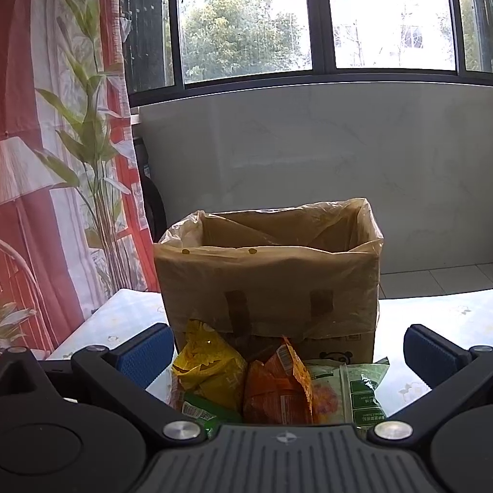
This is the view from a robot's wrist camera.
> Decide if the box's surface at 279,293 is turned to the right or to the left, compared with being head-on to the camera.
Left.
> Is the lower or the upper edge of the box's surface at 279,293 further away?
Lower.
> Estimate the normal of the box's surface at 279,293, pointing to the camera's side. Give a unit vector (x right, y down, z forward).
[-0.22, 0.39, -0.90]
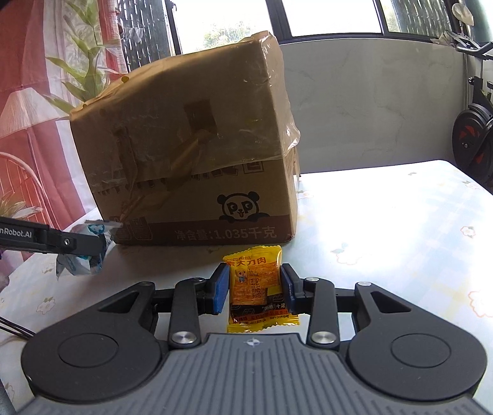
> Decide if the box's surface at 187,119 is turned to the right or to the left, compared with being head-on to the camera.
Left.
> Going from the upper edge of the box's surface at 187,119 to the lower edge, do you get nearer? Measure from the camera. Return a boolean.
False
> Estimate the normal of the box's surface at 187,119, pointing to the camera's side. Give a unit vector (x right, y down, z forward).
[-0.24, 0.48, -0.85]
